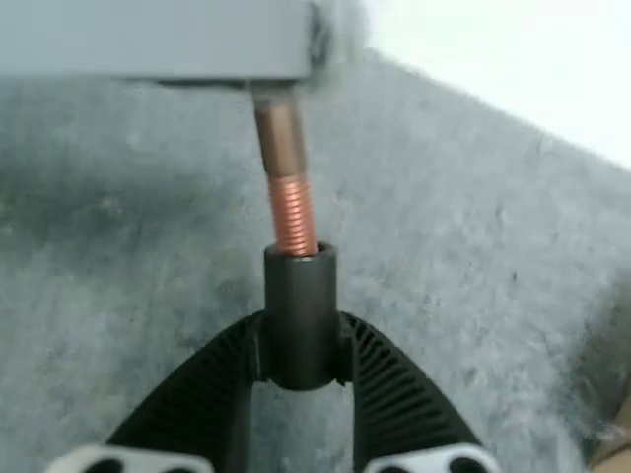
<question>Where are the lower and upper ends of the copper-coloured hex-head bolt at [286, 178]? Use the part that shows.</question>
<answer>[298, 257] and [274, 94]</answer>
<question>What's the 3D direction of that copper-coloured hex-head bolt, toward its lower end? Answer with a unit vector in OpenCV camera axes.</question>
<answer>[0.13, 0.95, 0.27]</answer>
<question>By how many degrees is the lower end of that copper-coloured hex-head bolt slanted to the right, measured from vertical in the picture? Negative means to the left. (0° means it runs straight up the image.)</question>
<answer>9</answer>
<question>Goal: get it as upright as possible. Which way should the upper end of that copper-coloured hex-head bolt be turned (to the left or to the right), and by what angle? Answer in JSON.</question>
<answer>{"turn": "right", "degrees": 17}</answer>
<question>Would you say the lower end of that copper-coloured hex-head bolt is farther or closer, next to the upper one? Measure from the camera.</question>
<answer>Farther</answer>
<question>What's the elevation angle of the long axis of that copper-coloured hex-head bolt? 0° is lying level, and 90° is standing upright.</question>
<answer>57 deg</answer>
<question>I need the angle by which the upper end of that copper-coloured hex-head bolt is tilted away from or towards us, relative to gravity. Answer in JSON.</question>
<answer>{"direction": "away", "degrees": 29}</answer>
